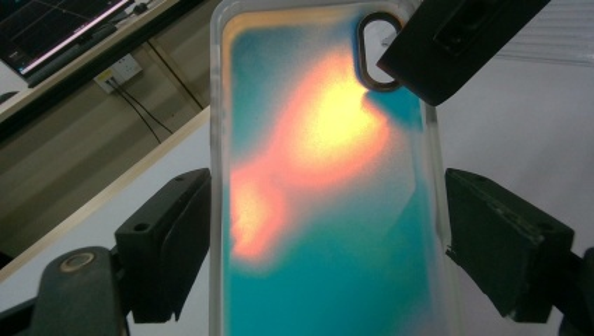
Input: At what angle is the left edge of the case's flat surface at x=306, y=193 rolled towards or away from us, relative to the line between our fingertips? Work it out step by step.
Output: Normal (right, down, forward): [-0.02, -0.17, -0.99]
Line between the fingertips: [1.00, 0.00, 0.00]
Result: 1 degree away.
